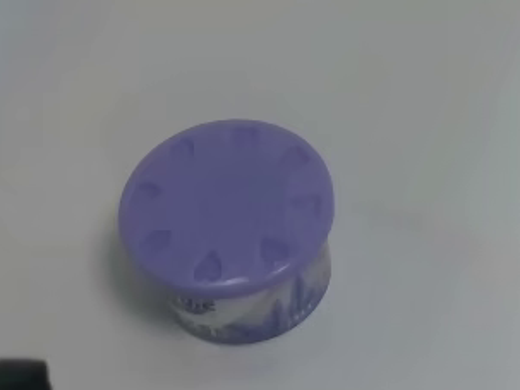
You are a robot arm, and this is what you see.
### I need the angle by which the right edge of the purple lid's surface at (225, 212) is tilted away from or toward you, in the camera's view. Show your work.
Normal (right, down, forward): (-0.13, -0.59, -0.80)
Result: 11° toward

